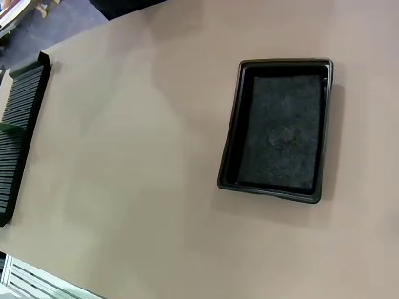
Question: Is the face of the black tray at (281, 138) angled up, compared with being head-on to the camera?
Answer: Yes

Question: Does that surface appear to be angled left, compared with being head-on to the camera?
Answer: Yes

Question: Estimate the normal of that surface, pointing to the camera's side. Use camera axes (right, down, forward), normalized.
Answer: [-0.49, -0.34, -0.81]

